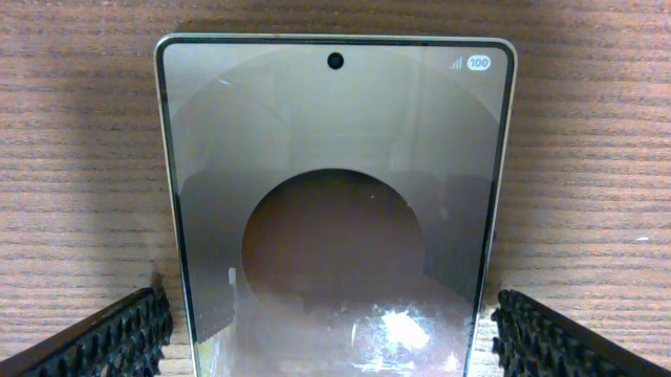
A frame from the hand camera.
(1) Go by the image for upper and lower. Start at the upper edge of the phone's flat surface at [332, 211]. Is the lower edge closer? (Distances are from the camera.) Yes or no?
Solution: no
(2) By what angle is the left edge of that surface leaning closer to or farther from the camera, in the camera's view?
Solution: closer by 1°
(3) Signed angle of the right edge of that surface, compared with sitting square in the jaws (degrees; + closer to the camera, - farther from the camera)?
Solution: -2
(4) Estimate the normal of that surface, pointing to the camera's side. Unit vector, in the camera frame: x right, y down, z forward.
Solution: [0.02, 0.32, -0.95]
